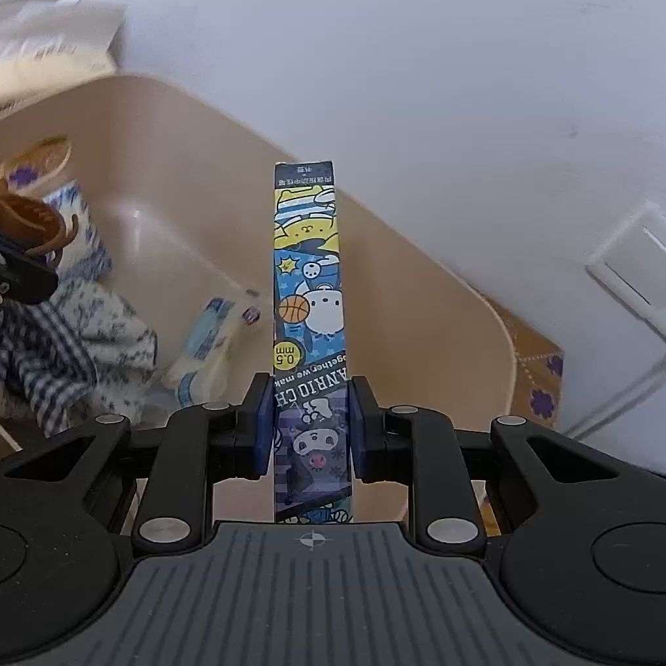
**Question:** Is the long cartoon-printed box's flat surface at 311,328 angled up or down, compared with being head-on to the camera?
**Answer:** Up.

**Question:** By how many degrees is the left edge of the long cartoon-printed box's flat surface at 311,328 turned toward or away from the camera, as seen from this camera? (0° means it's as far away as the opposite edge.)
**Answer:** Away by 3 deg.

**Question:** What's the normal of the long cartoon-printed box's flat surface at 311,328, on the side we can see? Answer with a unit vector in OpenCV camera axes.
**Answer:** (0.00, -0.37, -0.93)

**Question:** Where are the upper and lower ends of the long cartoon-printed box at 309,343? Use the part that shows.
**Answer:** 308,162 and 311,524

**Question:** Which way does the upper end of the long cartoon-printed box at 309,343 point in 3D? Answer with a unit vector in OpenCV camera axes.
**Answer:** (-0.03, -0.93, 0.38)

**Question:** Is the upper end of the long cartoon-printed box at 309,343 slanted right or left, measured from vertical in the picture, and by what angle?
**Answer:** Left by 1 deg.

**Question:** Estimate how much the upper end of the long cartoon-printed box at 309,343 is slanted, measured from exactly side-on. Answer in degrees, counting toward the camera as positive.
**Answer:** -24

